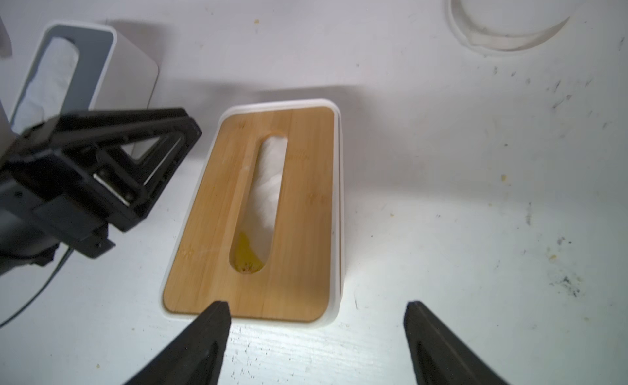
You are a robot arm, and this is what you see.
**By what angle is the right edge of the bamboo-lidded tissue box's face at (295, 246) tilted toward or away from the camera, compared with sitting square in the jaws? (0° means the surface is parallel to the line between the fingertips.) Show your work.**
Normal (right, down, forward): (-0.17, -0.27, -0.95)
Line between the fingertips: (1.00, 0.01, 0.00)
Result: Toward by 10°

